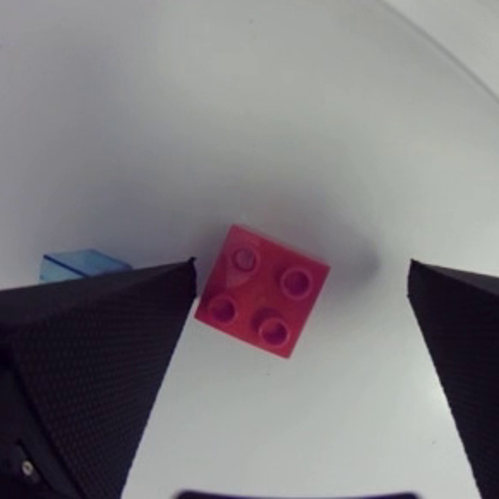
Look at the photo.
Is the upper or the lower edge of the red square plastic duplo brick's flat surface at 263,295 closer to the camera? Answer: upper
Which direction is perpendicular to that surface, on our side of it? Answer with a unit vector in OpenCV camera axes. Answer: (-0.12, 0.11, -0.99)
